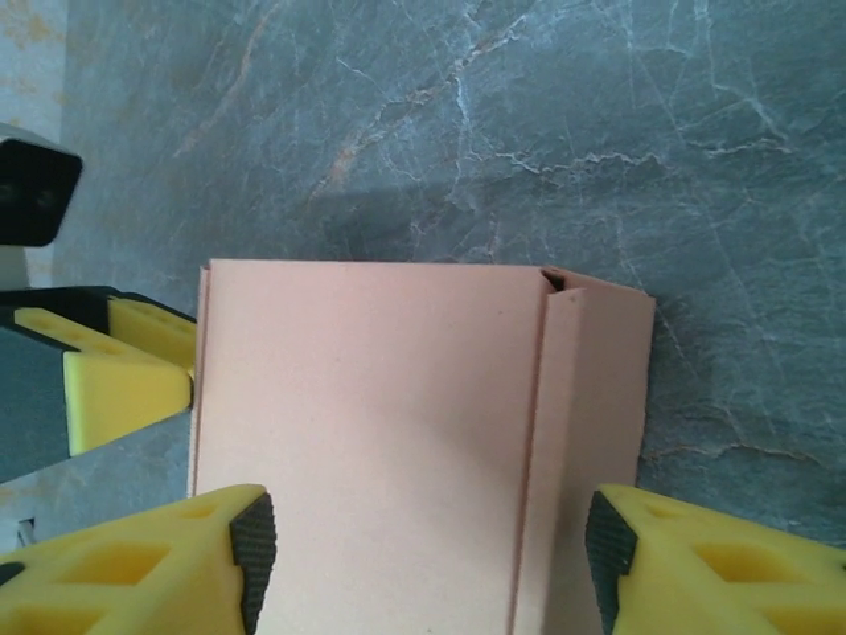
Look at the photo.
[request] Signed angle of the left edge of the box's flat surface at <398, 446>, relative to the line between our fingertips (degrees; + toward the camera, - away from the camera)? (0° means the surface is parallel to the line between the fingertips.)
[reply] -42
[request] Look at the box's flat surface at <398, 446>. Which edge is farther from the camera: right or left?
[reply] Left.
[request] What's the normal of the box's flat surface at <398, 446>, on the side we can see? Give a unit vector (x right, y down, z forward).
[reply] (-0.67, -0.03, -0.74)
